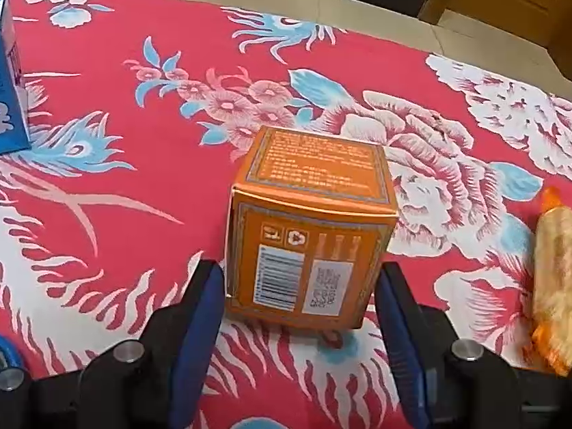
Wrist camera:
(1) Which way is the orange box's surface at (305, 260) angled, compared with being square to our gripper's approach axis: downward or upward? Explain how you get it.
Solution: Normal (right, down, forward): [-0.11, 0.60, -0.79]
Fingers: [0.03, -0.38, 0.93]
Result: down
